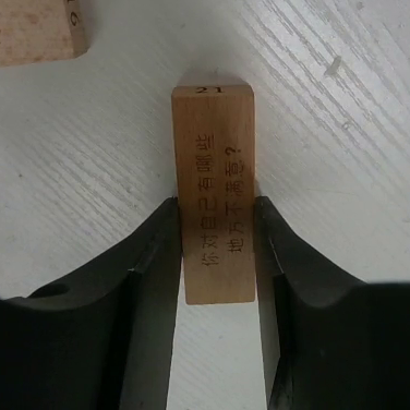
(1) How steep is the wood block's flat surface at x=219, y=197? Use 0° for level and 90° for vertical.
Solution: 3 degrees
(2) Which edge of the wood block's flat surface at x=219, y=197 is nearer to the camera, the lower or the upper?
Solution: the upper edge
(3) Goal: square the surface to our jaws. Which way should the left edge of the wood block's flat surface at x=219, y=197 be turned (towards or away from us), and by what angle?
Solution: turn it 2 degrees away from us
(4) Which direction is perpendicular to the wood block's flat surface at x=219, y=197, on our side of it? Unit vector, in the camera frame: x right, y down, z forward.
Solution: [-0.02, 0.44, -0.90]
